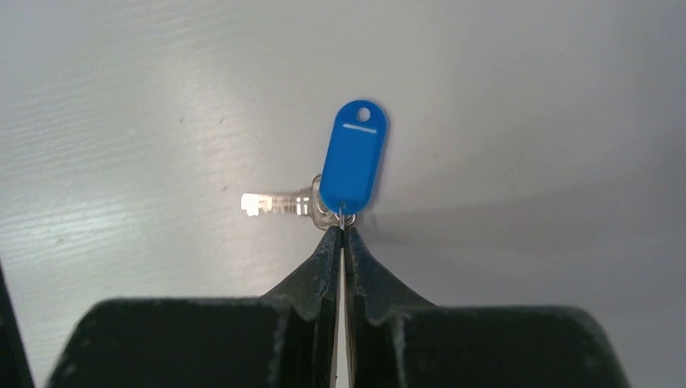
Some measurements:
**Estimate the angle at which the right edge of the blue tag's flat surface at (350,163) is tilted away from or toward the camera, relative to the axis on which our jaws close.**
6 degrees toward the camera

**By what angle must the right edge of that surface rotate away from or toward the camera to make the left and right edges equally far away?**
turn it 5 degrees away from the camera

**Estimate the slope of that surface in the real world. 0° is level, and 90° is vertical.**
4 degrees

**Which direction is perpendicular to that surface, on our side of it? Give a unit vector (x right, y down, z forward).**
[-0.10, 0.04, -0.99]

